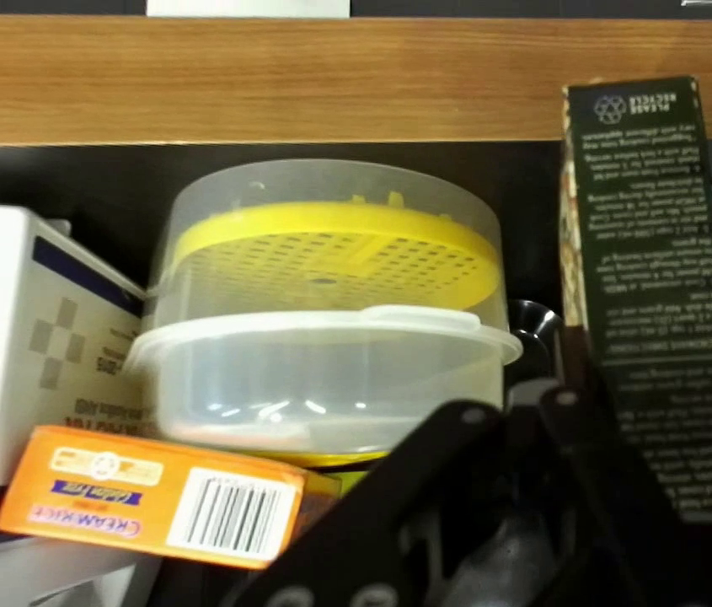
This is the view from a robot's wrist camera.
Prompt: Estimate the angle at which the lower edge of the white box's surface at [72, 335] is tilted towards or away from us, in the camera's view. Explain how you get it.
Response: Normal (right, down, forward): [1.00, -0.01, -0.09]
Result: 1 degree towards

